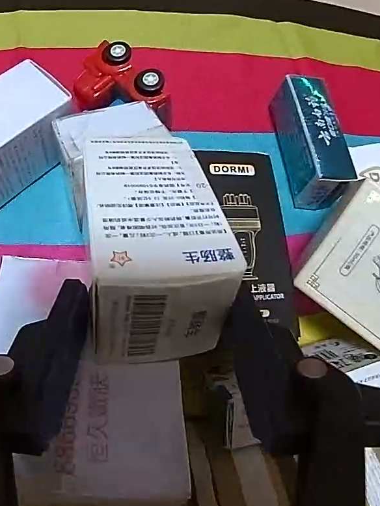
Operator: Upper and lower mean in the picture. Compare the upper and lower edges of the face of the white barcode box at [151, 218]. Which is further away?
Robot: Upper
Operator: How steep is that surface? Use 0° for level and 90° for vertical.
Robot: 25°
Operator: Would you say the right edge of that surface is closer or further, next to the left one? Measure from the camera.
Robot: Further
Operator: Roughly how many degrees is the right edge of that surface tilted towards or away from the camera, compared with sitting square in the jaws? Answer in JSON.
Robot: {"direction": "away", "degrees": 6}
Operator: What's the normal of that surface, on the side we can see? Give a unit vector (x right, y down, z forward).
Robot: (0.17, -0.69, -0.70)
